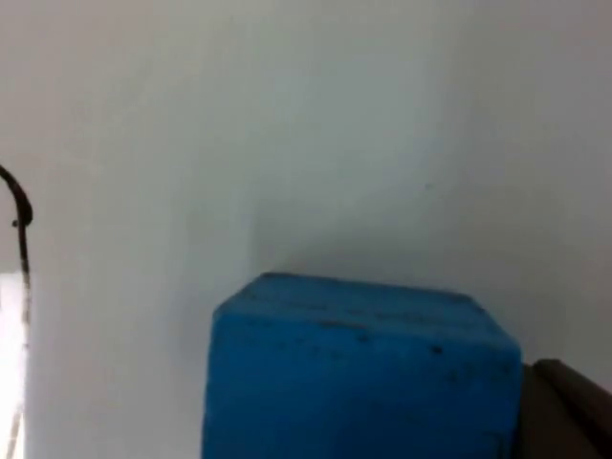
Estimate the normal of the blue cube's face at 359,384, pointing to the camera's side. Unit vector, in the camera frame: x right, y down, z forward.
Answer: [-0.15, 0.01, -0.99]
